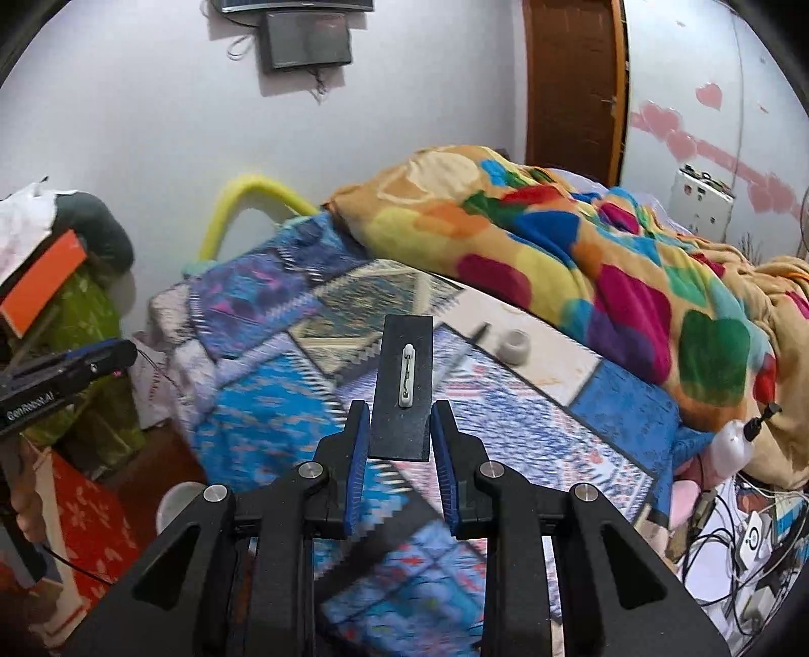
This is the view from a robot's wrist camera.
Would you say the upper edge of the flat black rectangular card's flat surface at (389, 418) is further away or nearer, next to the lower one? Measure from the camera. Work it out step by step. Normal (right, down, forward): [0.02, -0.55, -0.84]
Result: Further away
